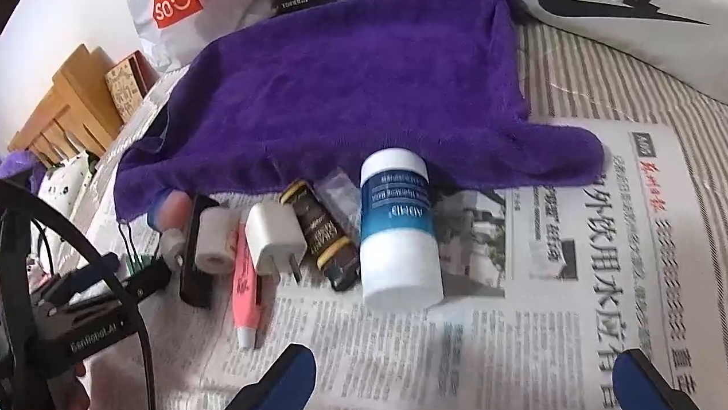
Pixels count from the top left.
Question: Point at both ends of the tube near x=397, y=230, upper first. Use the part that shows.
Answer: x=391, y=148 and x=405, y=312

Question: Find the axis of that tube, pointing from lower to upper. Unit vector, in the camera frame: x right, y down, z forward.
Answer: (-0.03, -0.84, 0.54)

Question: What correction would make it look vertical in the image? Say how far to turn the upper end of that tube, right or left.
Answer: turn it right by 5°

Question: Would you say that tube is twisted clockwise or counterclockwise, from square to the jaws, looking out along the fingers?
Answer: counterclockwise

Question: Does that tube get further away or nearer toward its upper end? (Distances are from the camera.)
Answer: further away

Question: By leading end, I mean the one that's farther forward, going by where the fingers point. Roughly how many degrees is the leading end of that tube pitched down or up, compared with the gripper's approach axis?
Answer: up by 51°

